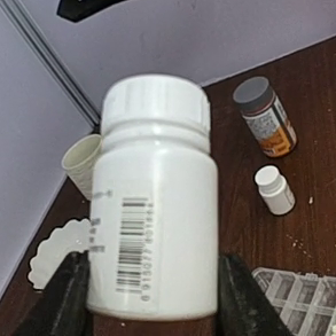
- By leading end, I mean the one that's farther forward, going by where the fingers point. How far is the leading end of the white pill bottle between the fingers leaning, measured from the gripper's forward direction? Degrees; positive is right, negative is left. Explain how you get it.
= Ends: upper x=160, y=75; lower x=150, y=320
Axis, lower to upper (right, down, forward): (0.02, -0.95, 0.31)
Fingers: (-0.03, -0.62, 0.78)
Result: 3
